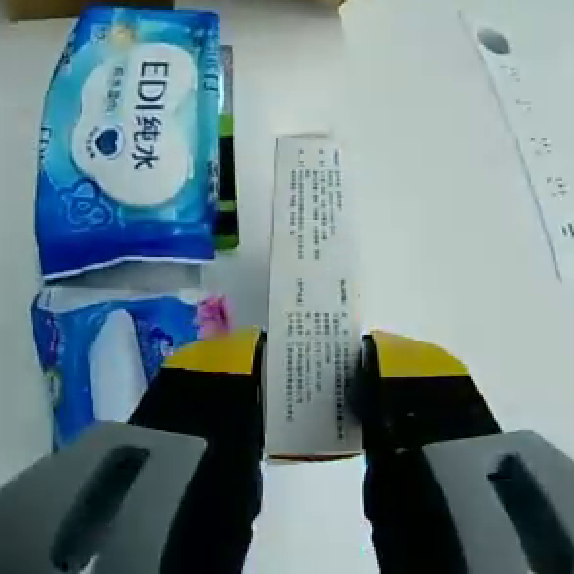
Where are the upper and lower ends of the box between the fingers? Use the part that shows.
x=313, y=137 and x=310, y=461
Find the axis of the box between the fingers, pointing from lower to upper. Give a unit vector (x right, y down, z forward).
[0.04, -0.94, 0.35]
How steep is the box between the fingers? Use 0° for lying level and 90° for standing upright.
9°
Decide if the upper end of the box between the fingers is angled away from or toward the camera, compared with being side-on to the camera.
Away from the camera
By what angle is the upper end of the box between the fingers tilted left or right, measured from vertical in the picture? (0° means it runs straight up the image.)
0°
